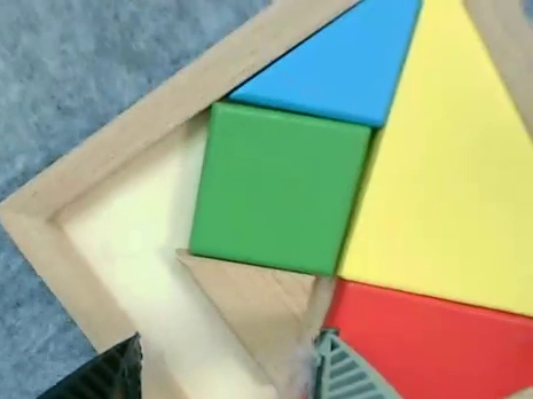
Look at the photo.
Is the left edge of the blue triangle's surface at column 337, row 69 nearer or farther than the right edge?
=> nearer
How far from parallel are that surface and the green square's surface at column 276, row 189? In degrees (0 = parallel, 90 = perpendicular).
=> 1°
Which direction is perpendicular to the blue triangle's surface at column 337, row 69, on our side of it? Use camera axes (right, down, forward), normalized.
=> [0.09, 0.14, -0.99]
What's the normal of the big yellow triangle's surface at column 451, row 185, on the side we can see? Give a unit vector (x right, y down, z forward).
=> [0.11, 0.14, -0.98]
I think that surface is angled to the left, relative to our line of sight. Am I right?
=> nope
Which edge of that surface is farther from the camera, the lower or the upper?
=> the lower edge
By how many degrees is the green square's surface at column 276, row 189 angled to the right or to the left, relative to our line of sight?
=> to the right by 6°
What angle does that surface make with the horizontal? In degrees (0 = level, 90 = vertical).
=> 1°
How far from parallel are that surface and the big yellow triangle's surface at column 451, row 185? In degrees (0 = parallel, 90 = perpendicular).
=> 1°
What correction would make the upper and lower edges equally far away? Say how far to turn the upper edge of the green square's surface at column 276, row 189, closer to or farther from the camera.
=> turn it farther from the camera by 8°
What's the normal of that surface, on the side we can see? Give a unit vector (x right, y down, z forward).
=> [0.08, 0.15, -0.99]
